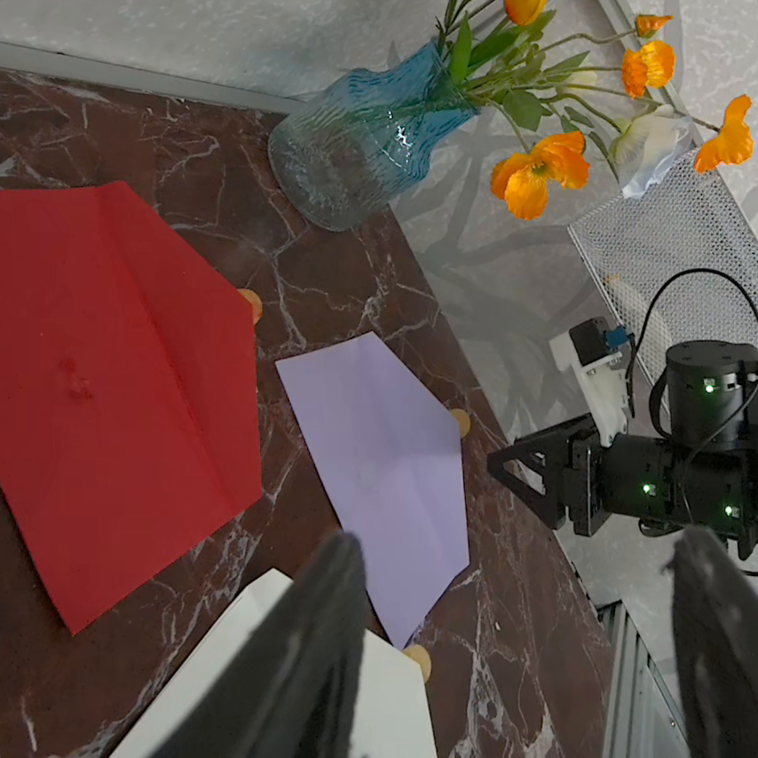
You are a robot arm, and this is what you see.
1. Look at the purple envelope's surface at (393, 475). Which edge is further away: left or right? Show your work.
Normal (right, down, forward): x=0.75, y=-0.39, z=-0.54
Result: The right edge.
